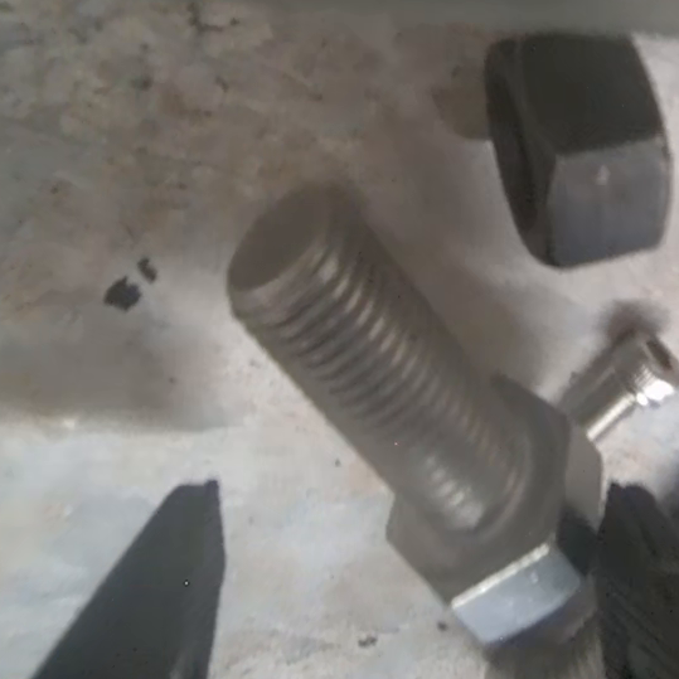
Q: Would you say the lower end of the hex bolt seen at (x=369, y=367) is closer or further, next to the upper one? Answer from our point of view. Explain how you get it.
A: Ends: lower (x=503, y=513); upper (x=246, y=232)
Axis, upper to lower (right, down, forward): (0.64, 0.62, 0.46)
Result: Further
